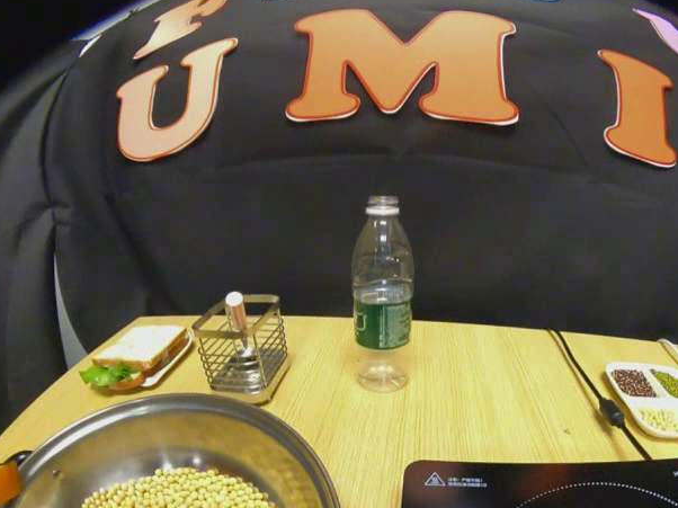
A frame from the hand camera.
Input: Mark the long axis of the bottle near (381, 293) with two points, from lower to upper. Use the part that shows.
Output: (382, 391) and (381, 196)
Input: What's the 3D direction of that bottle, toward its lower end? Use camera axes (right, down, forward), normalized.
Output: x=0.04, y=1.00, z=0.09
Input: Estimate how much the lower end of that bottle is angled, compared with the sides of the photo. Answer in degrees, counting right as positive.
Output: 0
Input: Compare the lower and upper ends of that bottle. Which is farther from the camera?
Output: the lower end
